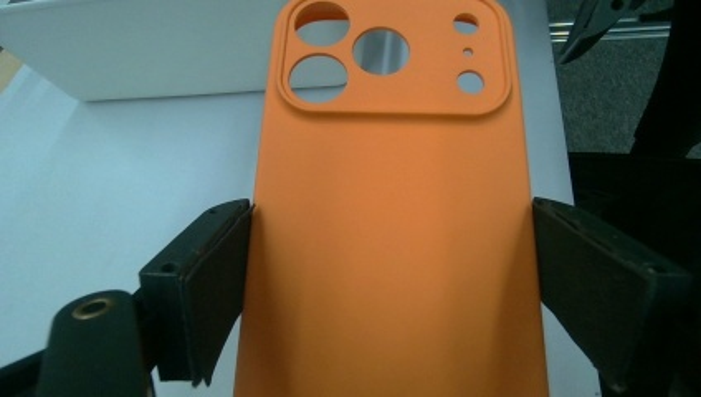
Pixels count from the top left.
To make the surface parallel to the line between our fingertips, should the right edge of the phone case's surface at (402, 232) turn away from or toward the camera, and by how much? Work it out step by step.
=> Normal (right, down, forward): x=-0.03, y=-0.27, z=-0.96
Line between the fingertips: x=1.00, y=0.00, z=0.00
Result: turn it 2° away from the camera
